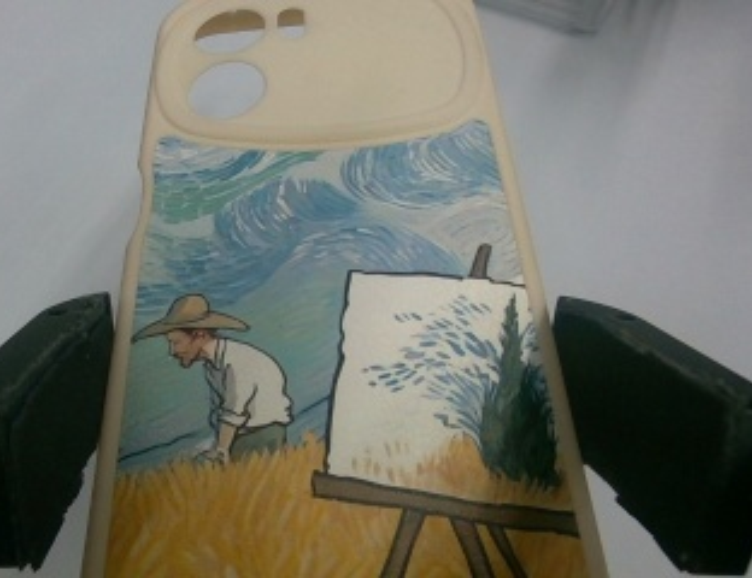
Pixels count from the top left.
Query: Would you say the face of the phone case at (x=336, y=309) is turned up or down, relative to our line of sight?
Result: up
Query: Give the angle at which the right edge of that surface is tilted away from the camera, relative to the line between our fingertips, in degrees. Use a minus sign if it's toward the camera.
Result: -1
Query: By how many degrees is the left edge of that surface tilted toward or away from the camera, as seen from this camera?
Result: 4 degrees toward
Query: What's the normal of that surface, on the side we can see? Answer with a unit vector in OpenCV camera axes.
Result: [0.13, -0.43, -0.89]
